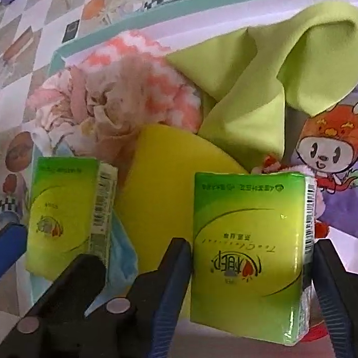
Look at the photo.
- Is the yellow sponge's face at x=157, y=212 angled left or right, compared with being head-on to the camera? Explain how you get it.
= Normal (right, down, forward): (-0.50, 0.00, -0.87)
Result: Left.
